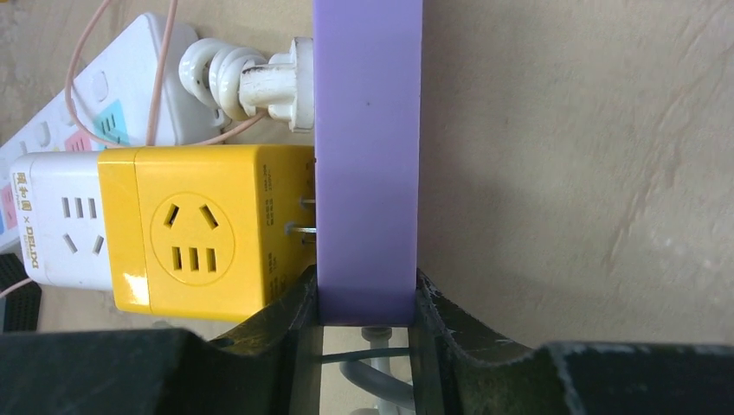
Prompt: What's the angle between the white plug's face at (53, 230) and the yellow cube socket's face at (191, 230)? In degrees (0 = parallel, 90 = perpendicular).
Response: 2 deg

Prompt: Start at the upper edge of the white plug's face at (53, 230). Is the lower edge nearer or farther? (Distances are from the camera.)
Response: farther

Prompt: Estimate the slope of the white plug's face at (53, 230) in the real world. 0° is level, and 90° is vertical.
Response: 18 deg

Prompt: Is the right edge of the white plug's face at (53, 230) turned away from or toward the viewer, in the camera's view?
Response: toward

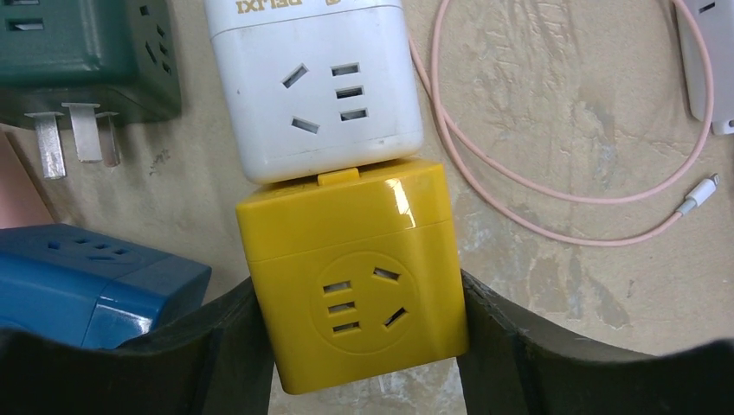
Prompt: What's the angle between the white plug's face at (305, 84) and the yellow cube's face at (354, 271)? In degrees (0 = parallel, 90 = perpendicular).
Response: 3 deg

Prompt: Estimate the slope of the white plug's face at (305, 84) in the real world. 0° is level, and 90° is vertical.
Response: 6 deg

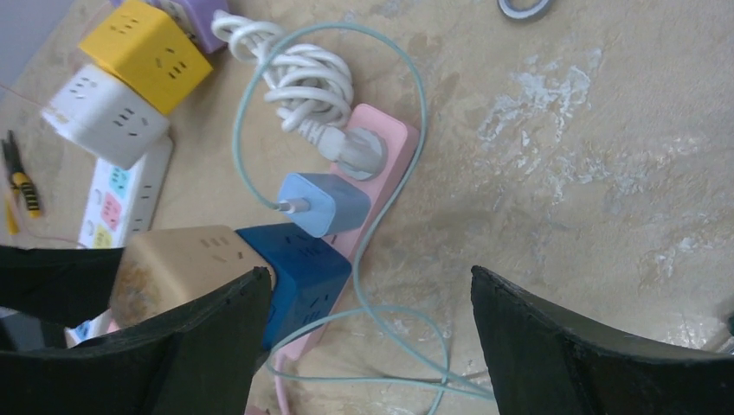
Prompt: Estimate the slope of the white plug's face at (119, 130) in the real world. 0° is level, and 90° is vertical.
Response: 88 deg

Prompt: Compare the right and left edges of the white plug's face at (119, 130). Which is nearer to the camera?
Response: left

